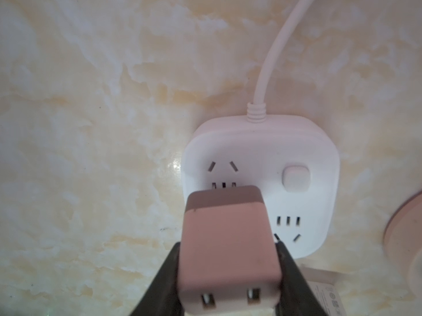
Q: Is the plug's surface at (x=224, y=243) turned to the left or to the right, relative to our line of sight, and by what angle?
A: left by 6°
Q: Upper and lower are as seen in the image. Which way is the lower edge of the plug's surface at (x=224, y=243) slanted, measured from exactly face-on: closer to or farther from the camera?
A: closer
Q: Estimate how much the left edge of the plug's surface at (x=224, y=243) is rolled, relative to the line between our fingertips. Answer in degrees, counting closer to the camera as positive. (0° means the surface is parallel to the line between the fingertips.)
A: -5
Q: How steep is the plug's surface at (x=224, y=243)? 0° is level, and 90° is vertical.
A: 82°
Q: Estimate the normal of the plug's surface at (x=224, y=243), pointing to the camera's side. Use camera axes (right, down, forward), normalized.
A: x=-0.13, y=-0.81, z=-0.58
